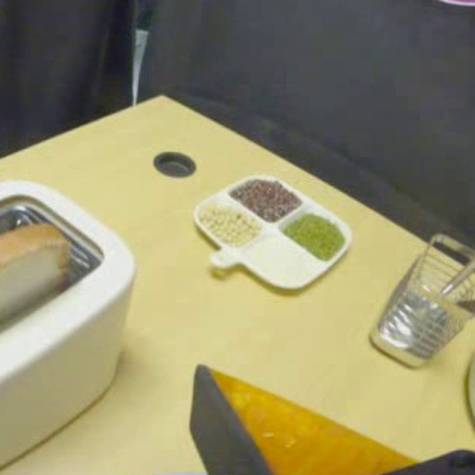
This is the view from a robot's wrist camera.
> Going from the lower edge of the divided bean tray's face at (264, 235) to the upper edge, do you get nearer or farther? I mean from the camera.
farther
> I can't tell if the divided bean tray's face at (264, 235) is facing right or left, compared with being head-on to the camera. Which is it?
right
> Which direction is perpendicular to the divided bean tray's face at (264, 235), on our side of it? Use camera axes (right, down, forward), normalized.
(0.29, -0.66, -0.69)
